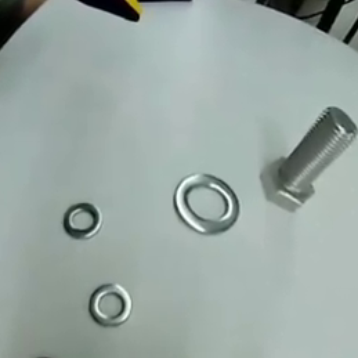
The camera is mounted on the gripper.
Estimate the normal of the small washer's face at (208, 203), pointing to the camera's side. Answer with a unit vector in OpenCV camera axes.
x=0.19, y=-0.56, z=-0.81

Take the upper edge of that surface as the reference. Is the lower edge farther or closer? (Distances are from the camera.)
closer

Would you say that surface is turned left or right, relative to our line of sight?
right

